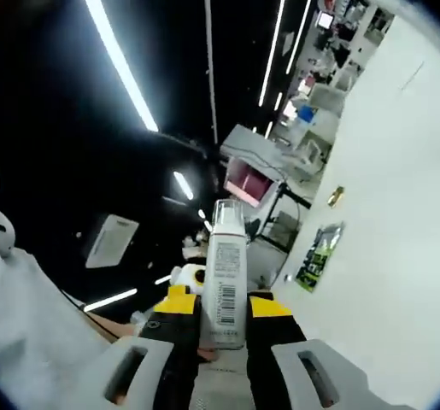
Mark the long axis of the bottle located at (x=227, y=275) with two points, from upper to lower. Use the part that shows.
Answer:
(x=230, y=199) and (x=222, y=349)
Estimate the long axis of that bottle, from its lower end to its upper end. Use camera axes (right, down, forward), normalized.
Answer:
(0.06, -0.73, 0.68)
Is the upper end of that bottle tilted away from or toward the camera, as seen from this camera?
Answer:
away from the camera
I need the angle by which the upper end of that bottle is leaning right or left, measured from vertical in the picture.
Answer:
3 deg right
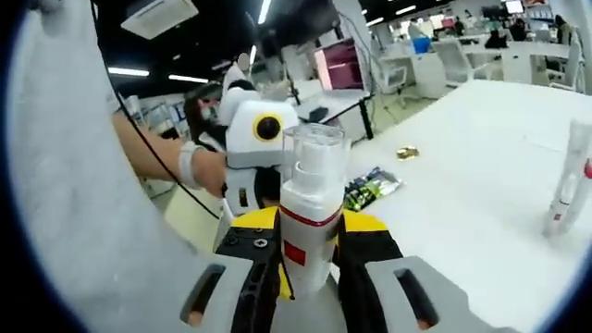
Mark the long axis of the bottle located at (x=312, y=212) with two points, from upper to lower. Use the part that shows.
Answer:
(x=319, y=124) and (x=302, y=299)
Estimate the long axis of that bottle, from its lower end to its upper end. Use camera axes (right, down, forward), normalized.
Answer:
(0.07, -0.96, -0.28)
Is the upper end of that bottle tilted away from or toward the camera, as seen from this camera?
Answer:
toward the camera
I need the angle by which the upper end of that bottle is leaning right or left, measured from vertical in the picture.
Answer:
6 deg right
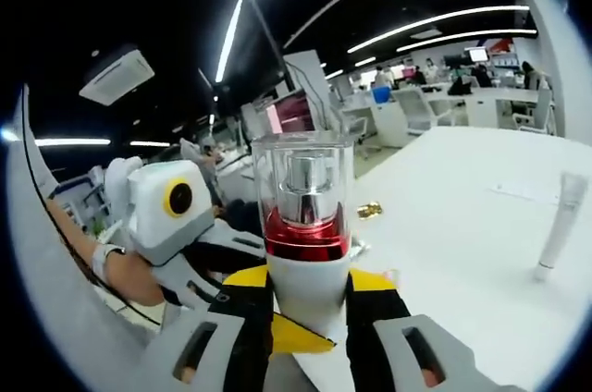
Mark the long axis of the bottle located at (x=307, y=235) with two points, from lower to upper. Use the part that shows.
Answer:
(x=315, y=337) and (x=300, y=132)
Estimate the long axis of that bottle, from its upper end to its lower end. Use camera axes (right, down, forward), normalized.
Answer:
(0.08, 0.95, 0.29)
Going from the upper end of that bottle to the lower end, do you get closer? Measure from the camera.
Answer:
no
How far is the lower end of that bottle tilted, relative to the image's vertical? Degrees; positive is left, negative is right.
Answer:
-4
